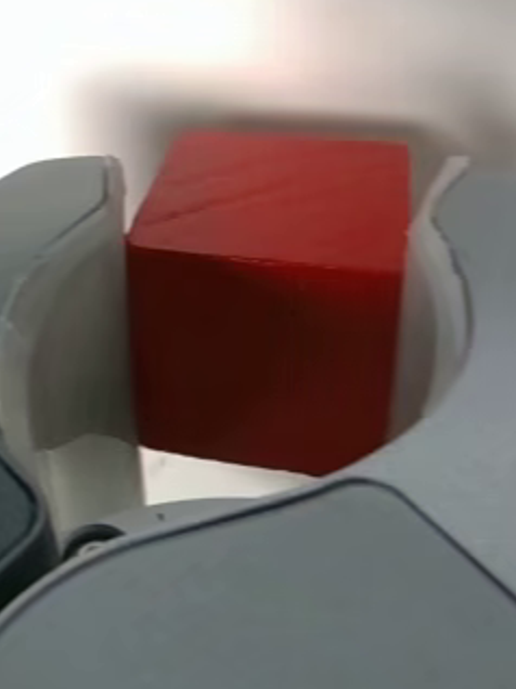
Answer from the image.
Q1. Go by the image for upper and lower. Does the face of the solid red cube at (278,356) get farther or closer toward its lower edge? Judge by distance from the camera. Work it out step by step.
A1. Normal (right, down, forward): x=-0.10, y=0.51, z=-0.85
Result: Farther.

